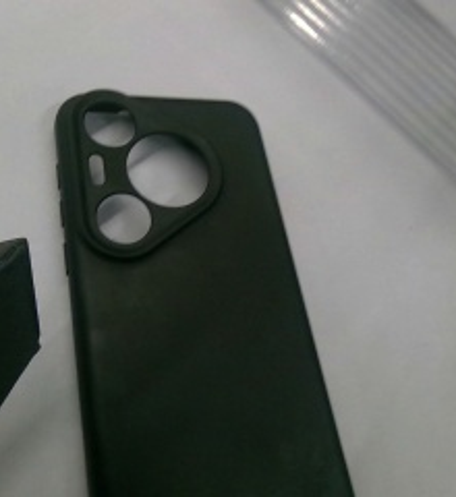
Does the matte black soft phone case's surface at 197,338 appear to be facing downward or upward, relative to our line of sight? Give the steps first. Normal (right, down, forward): [0.32, -0.35, -0.88]
Result: upward
